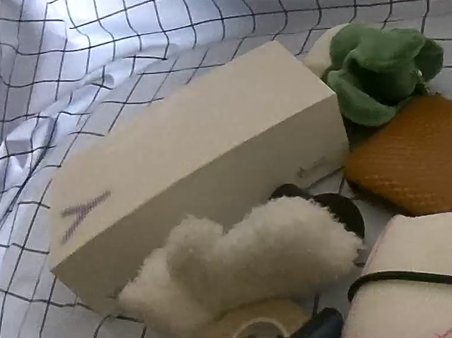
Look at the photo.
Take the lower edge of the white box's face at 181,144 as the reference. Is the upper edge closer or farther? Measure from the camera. farther
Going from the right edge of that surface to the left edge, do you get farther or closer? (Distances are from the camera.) farther
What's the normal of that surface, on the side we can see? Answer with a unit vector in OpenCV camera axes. x=-0.39, y=-0.69, z=-0.61
